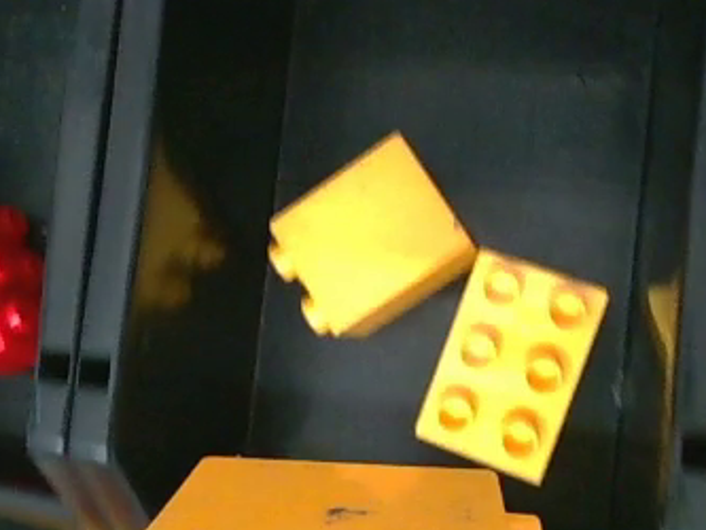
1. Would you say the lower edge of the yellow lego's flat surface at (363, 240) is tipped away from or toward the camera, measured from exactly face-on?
toward the camera
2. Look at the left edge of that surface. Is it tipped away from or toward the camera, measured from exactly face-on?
away from the camera
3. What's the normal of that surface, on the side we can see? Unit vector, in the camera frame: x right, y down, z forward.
(-0.22, -0.14, -0.97)
